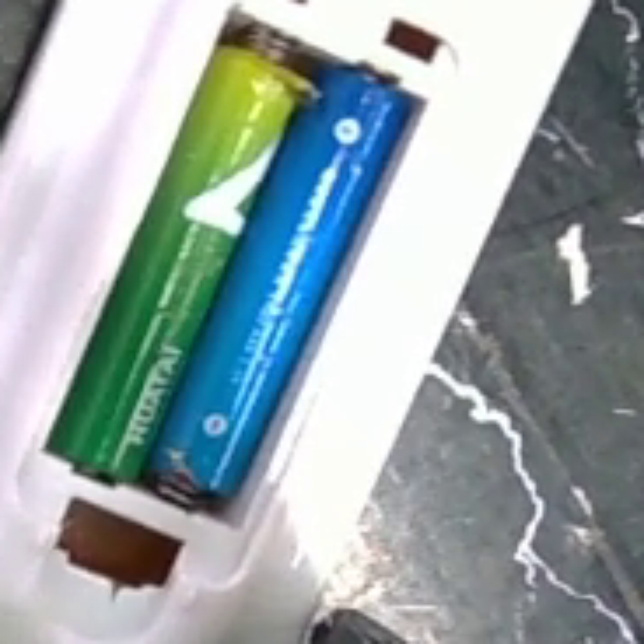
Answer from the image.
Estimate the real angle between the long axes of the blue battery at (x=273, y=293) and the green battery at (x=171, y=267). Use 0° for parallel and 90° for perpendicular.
1 degree
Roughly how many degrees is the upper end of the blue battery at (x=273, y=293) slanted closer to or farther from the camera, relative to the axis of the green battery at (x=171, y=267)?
farther by 1 degree
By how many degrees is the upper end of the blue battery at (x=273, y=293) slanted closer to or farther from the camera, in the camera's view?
farther by 3 degrees
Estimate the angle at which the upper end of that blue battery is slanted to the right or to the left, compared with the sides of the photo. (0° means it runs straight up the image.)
right by 24 degrees
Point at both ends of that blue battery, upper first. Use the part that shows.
(x=368, y=74) and (x=182, y=501)
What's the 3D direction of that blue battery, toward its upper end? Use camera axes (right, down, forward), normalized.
[0.39, -0.92, 0.04]
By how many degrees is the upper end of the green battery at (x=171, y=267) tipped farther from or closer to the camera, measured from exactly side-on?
farther by 2 degrees
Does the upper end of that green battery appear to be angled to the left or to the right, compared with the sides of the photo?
right
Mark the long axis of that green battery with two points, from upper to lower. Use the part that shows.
(x=258, y=51) and (x=88, y=473)
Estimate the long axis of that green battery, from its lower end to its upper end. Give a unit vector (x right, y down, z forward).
[0.38, -0.93, 0.03]
